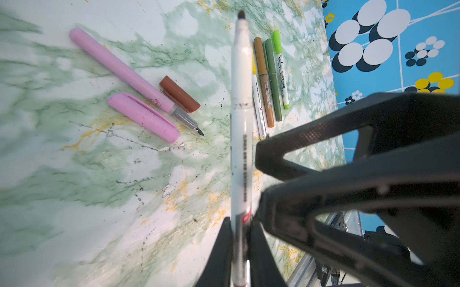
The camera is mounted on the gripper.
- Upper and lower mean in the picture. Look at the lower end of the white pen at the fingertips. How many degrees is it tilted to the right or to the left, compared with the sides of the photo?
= 1 deg left
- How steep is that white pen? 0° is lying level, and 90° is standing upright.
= 18 deg
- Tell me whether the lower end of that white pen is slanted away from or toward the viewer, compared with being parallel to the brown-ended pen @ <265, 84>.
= away
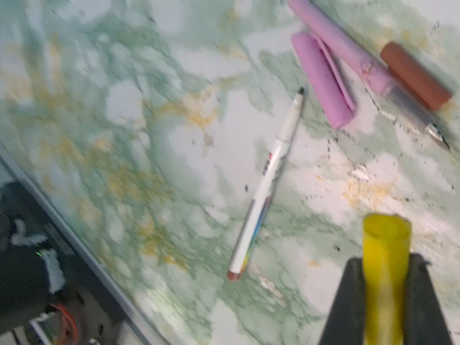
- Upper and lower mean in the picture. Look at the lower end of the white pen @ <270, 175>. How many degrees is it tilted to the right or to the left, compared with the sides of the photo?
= 21 deg left
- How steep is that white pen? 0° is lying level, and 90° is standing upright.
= 1 deg
